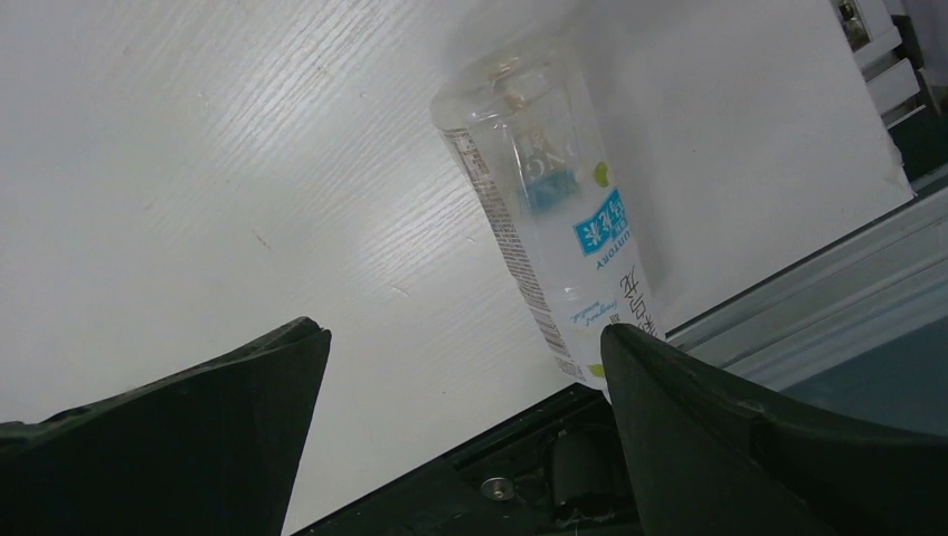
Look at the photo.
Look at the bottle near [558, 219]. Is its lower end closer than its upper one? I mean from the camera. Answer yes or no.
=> No.
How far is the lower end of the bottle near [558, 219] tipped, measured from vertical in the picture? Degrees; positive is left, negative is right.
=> -19
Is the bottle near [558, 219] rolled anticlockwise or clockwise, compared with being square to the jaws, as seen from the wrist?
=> Anticlockwise.
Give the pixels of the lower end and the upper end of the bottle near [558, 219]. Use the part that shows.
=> [614, 387] and [500, 48]
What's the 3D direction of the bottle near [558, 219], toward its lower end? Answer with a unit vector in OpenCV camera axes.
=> [0.37, 0.80, 0.47]
